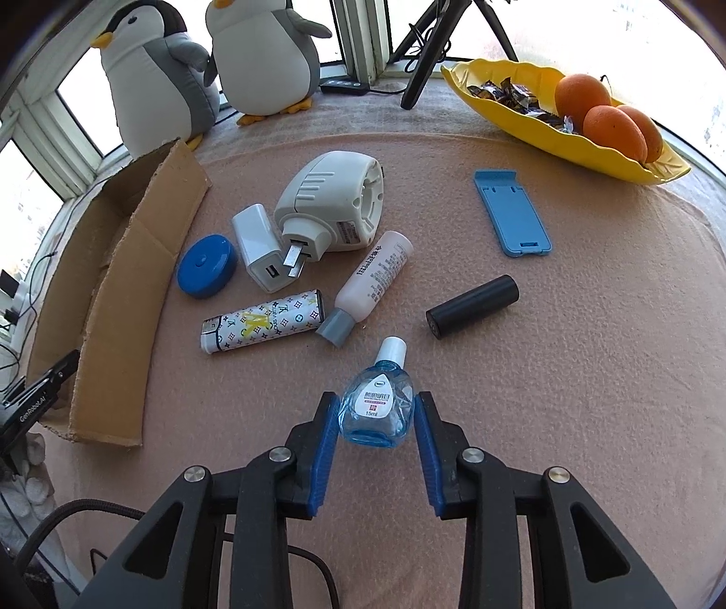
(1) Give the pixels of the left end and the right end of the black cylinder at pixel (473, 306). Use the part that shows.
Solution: (429, 327) and (516, 285)
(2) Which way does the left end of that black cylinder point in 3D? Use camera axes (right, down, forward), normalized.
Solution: [-0.91, 0.41, -0.04]
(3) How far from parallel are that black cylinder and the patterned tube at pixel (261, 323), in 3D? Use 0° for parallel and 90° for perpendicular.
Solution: 11°
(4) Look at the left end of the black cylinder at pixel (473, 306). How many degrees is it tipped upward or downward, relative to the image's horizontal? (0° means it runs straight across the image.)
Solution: downward by 26°
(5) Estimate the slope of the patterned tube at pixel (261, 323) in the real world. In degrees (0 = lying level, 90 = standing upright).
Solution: 0°
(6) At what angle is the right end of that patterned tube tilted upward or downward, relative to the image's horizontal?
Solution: upward by 16°
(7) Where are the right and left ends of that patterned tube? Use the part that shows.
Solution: (323, 305) and (199, 341)
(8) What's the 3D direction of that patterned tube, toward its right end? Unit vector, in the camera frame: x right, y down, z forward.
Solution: [0.97, -0.25, -0.05]
